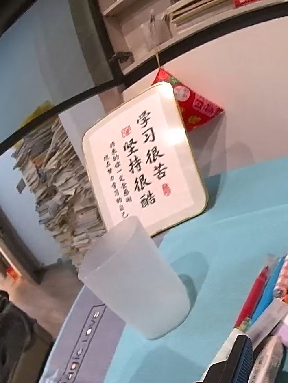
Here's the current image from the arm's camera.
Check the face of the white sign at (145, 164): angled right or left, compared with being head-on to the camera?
left
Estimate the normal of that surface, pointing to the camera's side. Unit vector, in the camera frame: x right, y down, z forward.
x=-0.46, y=0.01, z=-0.89
